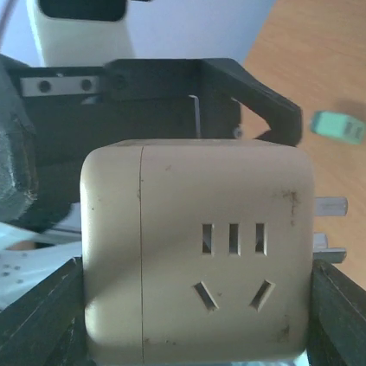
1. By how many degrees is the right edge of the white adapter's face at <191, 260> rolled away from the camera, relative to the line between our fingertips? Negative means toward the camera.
3
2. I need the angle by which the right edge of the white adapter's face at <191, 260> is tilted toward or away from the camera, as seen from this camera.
Away by 1 deg
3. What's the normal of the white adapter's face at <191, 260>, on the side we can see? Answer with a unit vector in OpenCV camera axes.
[0.00, 0.05, -1.00]
